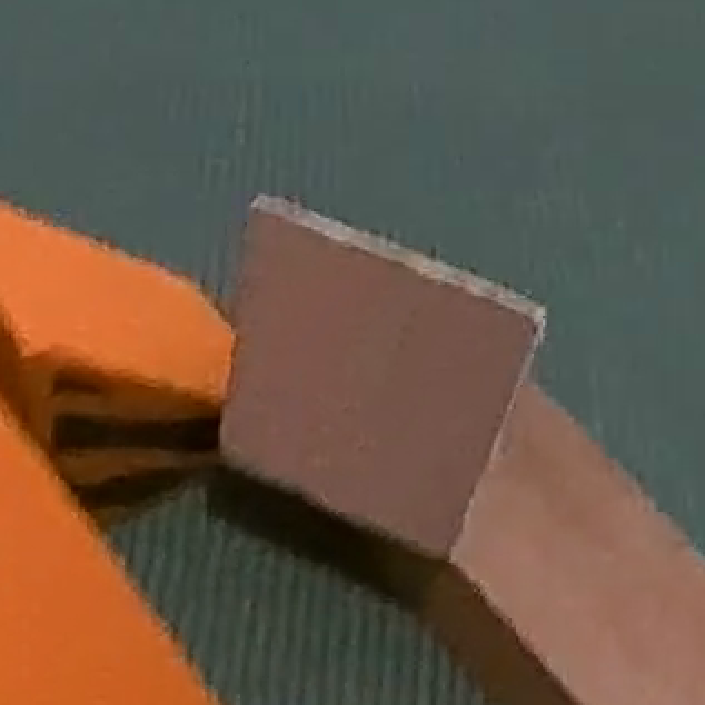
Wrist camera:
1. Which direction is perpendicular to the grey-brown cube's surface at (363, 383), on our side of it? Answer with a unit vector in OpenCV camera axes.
x=-0.36, y=0.63, z=-0.69
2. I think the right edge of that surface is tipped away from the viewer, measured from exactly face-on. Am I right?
No.
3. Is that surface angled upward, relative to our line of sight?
No.
